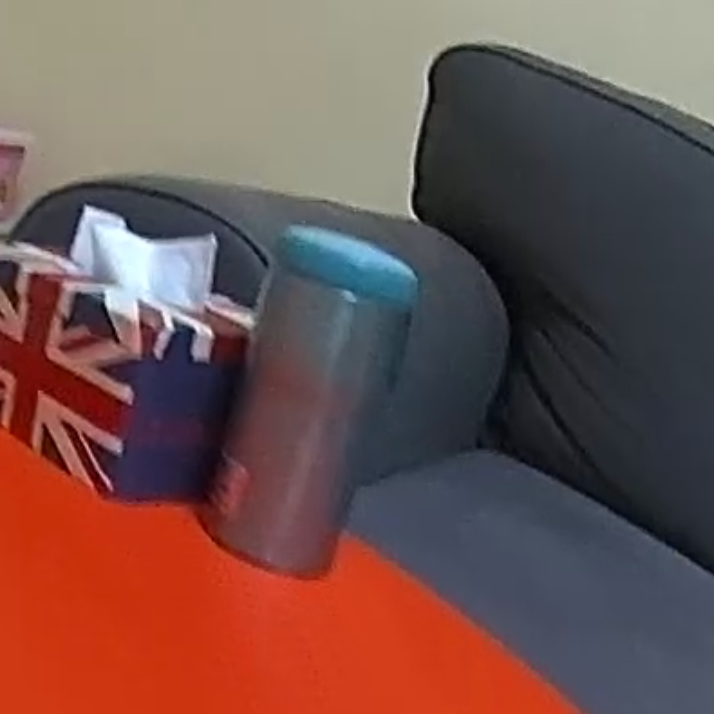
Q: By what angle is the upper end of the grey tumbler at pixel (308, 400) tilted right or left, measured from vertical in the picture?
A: right by 15°
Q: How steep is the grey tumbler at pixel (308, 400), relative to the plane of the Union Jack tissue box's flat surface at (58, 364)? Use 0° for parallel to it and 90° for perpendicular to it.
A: 0°
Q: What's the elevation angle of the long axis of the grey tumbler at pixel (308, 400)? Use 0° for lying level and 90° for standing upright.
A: 89°
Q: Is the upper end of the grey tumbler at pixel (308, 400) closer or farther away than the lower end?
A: closer
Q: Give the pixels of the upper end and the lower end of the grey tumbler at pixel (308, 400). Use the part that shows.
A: (349, 237) and (261, 565)
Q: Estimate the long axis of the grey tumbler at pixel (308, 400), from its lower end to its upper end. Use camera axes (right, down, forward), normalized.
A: x=0.29, y=-0.94, z=-0.18
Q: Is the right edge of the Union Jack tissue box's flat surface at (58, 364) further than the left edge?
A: no
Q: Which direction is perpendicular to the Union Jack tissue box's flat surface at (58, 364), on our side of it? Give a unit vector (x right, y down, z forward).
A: x=-0.65, y=-0.06, z=-0.76
